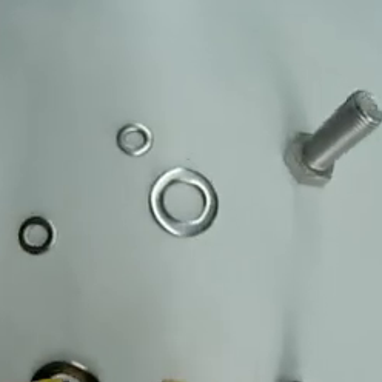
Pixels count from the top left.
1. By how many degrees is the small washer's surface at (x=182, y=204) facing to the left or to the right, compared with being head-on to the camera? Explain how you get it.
Normal (right, down, forward): x=0.23, y=-0.35, z=-0.91
Result: Right by 12 deg.
